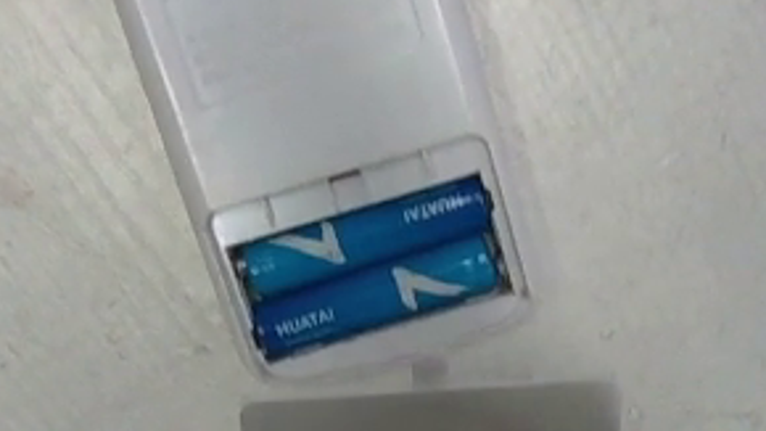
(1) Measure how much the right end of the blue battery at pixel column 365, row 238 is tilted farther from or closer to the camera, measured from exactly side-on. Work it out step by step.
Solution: Ends: right column 487, row 198; left column 242, row 278
Axis, left to right (right, down, forward): [0.95, -0.31, -0.06]
Result: 5 degrees closer.
